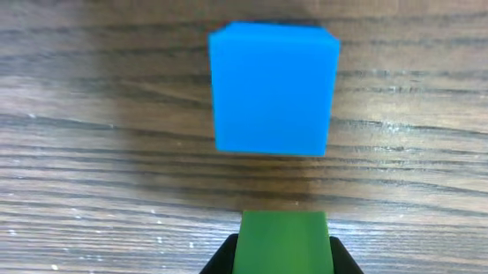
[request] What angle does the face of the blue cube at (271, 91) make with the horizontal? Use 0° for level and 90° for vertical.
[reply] 1 degree
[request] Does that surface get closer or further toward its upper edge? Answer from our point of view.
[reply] closer
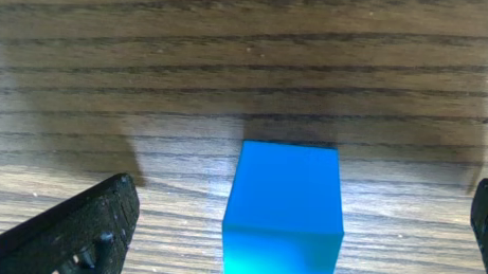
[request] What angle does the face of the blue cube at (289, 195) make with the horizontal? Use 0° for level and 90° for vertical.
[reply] 86 degrees
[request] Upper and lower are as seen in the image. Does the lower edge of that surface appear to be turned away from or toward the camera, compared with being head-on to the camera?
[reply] toward
